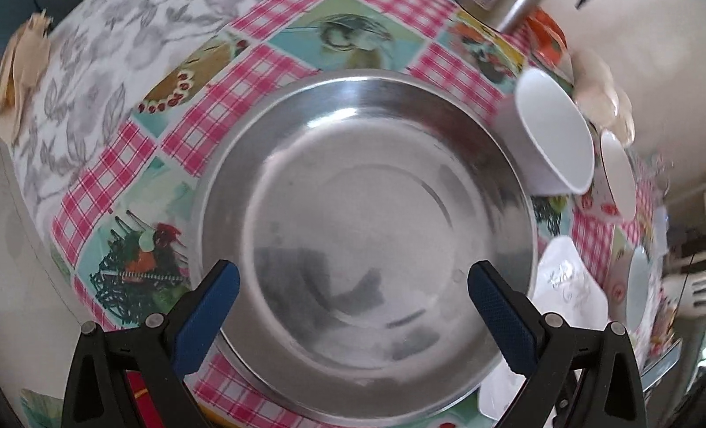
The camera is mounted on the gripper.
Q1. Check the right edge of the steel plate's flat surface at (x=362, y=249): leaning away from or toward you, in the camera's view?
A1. Away

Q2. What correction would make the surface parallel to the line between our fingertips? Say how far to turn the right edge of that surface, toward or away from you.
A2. Turn it toward me by 12°

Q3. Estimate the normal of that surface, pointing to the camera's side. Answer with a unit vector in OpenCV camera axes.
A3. [0.23, -0.19, -0.95]

